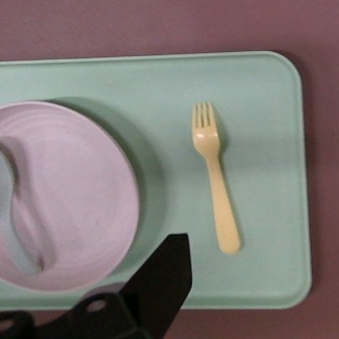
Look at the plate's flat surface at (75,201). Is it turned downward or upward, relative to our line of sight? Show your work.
Normal (right, down, forward): x=-0.37, y=0.31, z=-0.87
Result: downward
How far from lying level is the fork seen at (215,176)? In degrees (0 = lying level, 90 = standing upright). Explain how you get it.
Ends: upper (199,102); lower (232,253)
Axis, lower to upper (right, down, forward): x=-0.24, y=-0.94, z=-0.26
Up: x=-0.41, y=0.31, z=-0.86
Result: 2 deg
